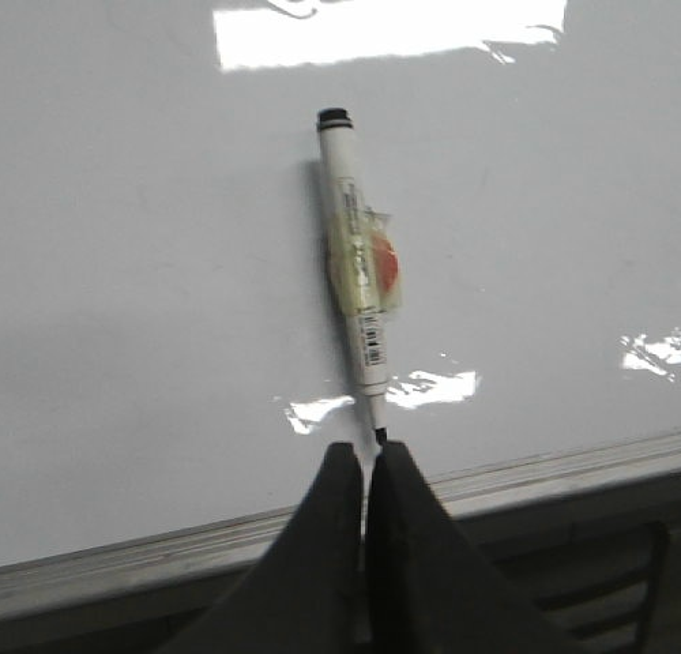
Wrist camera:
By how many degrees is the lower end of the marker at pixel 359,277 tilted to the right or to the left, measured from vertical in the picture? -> 8° to the right
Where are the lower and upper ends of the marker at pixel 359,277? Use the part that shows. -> 382,443 and 335,107
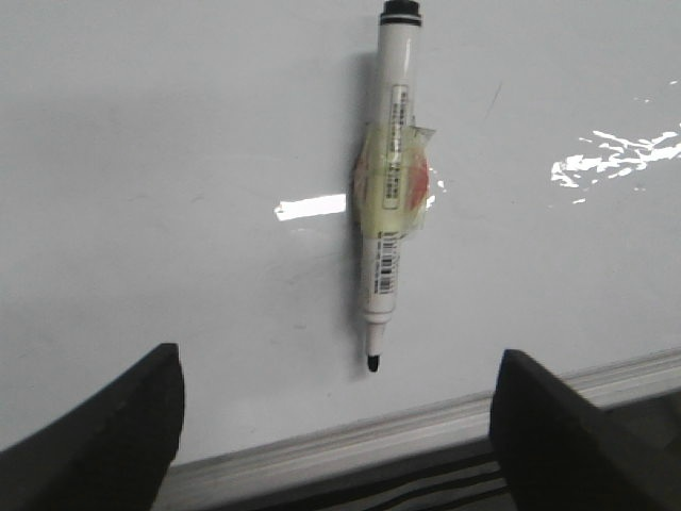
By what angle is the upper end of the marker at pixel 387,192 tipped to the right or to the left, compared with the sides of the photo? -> 5° to the right
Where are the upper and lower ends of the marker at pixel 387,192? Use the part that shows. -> 402,0 and 373,371
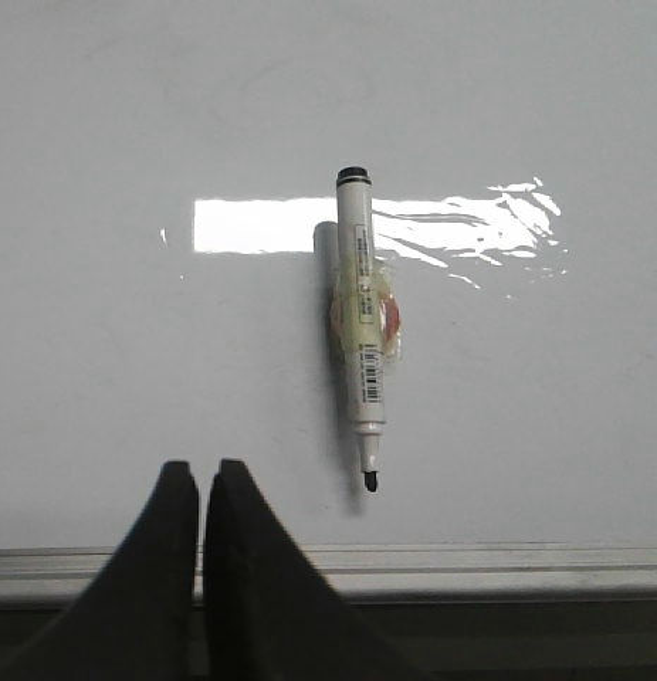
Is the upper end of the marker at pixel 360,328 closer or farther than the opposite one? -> farther
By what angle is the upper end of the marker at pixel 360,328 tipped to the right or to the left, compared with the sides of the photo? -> 3° to the left
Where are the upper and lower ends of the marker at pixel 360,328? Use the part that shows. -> 351,167 and 371,491
